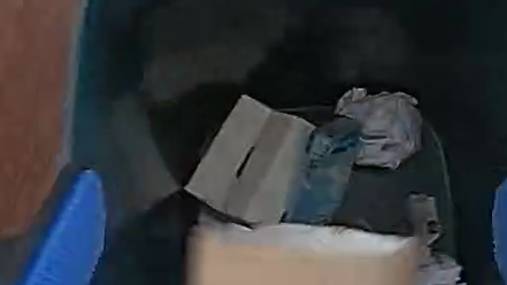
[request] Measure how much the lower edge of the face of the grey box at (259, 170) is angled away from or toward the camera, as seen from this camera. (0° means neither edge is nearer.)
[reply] 10 degrees toward the camera
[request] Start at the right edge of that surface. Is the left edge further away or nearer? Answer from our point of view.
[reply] further away
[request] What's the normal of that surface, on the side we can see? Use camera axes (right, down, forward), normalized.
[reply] [-0.39, -0.20, -0.90]
